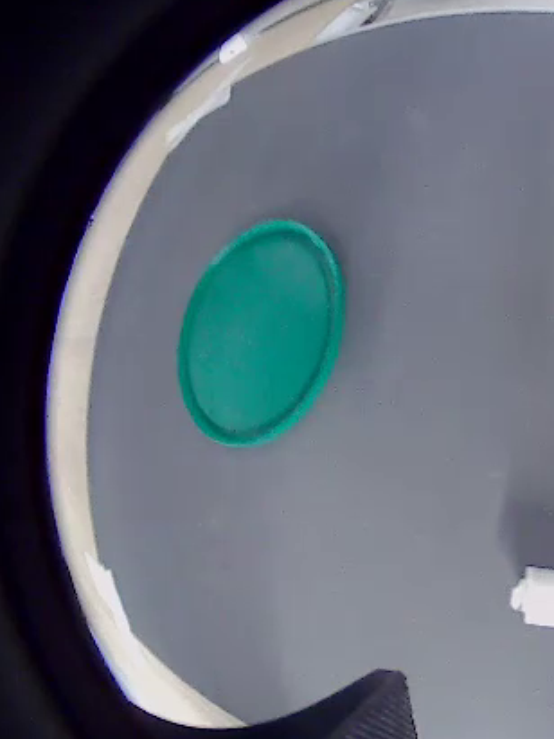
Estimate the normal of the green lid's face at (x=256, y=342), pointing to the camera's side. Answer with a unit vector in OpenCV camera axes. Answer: (-0.49, -0.14, -0.86)
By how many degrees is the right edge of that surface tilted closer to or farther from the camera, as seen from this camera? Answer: Closer to the camera by 33°.
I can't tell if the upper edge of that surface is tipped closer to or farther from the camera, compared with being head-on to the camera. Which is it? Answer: Farther from the camera.
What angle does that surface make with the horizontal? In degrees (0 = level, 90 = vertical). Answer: 1°.
